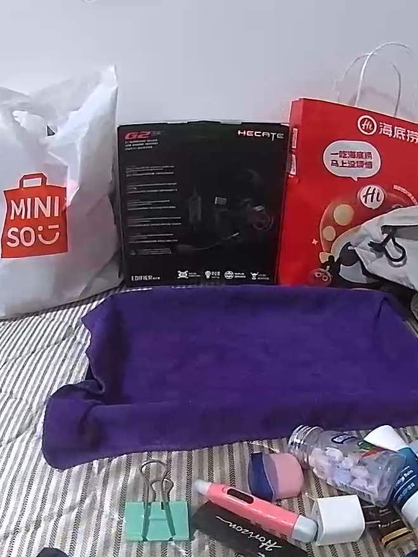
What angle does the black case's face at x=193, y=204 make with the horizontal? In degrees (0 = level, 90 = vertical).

89°

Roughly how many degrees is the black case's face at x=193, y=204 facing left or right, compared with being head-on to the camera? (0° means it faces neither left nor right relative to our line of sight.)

2° left

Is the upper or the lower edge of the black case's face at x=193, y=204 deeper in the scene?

Lower

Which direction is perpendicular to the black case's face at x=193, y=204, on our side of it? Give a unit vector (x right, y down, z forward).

x=0.01, y=0.38, z=-0.93

